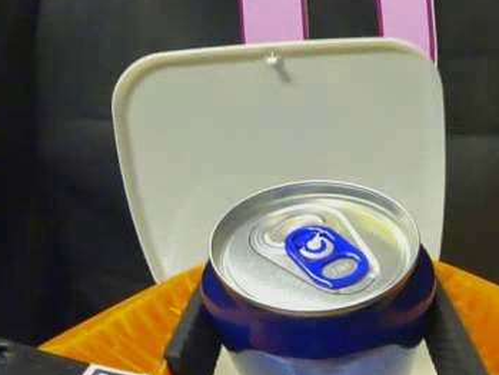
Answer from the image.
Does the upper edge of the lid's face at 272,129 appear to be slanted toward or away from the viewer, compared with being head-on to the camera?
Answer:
toward
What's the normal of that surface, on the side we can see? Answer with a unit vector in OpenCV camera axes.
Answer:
[-0.03, 0.46, -0.89]
